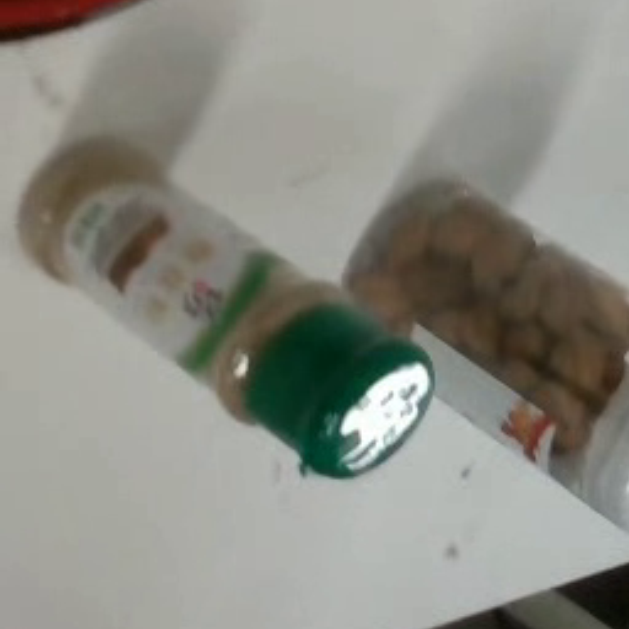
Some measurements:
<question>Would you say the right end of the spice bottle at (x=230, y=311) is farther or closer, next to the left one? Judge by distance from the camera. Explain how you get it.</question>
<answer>Ends: right (x=403, y=441); left (x=42, y=168)
Axis, left to right (right, down, forward): [0.66, 0.51, -0.55]
Result: closer</answer>
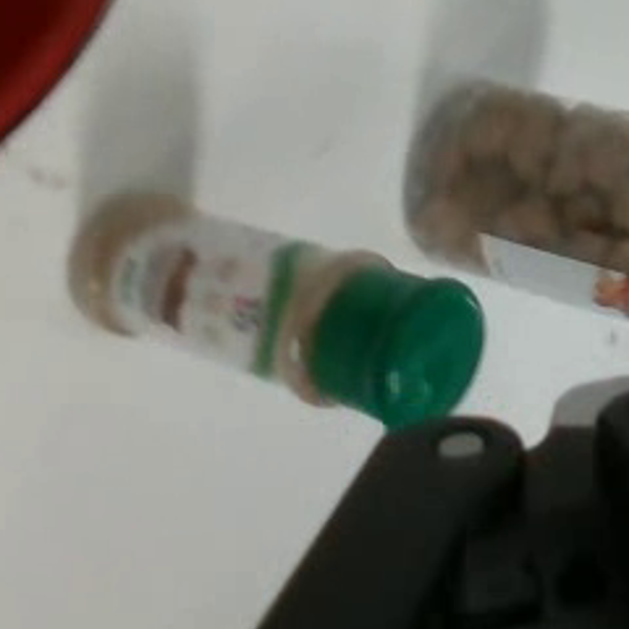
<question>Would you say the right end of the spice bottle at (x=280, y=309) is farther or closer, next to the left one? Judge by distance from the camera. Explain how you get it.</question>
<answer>Ends: right (x=473, y=374); left (x=75, y=240)
Axis, left to right (right, down, forward): [0.74, 0.26, -0.62]
Result: closer</answer>
